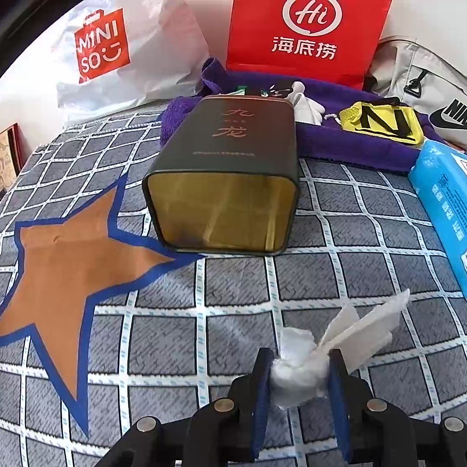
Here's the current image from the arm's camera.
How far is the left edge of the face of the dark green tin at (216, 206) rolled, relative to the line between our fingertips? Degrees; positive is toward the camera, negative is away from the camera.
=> 2
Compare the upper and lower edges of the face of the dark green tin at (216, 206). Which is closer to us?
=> upper
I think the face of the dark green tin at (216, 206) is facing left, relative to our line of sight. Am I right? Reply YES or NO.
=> YES
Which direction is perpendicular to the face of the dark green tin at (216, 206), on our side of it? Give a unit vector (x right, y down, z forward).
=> (-0.11, 0.75, -0.65)
